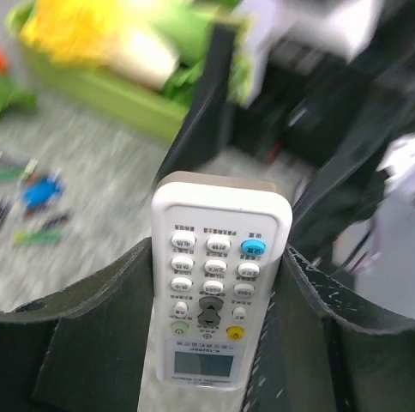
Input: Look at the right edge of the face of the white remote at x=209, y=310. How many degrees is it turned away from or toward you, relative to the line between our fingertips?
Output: 0°
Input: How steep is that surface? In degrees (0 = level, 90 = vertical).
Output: 75°
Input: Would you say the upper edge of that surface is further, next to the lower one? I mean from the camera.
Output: no
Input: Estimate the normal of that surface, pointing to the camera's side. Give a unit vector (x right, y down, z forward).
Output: (-0.08, 0.51, -0.85)
